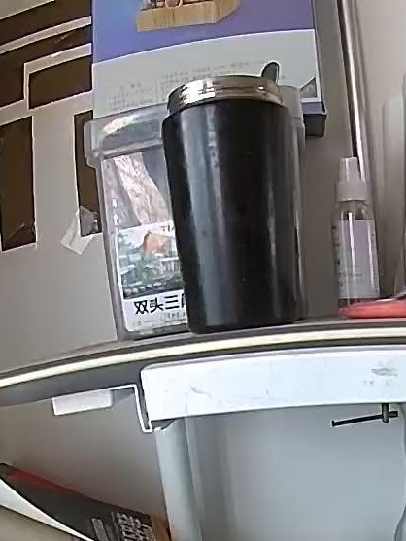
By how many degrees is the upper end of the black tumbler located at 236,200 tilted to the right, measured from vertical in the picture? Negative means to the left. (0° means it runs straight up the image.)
-7
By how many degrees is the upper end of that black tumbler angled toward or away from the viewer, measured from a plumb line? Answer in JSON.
{"direction": "toward", "degrees": 1}
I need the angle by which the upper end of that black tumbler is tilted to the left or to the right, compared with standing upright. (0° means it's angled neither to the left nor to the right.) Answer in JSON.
{"direction": "left", "degrees": 2}
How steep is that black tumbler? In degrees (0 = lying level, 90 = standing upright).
88°
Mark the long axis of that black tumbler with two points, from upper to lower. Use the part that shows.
221,76 and 253,328
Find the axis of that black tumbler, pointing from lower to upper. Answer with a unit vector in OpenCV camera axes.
(-0.15, -0.99, 0.04)
